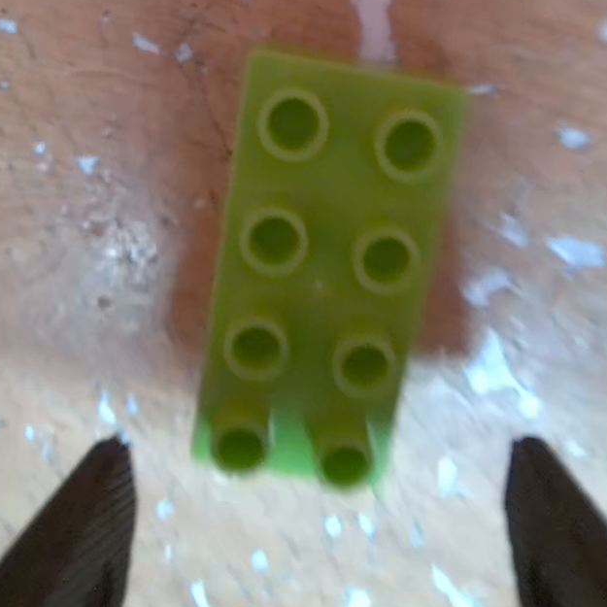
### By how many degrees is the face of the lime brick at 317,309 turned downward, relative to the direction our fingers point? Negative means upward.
-19

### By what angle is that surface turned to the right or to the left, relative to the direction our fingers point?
To the right by 1°.

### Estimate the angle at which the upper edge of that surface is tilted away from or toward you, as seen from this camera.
Toward me by 25°.

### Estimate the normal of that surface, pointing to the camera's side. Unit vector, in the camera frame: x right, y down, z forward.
[0.00, 0.41, -0.91]

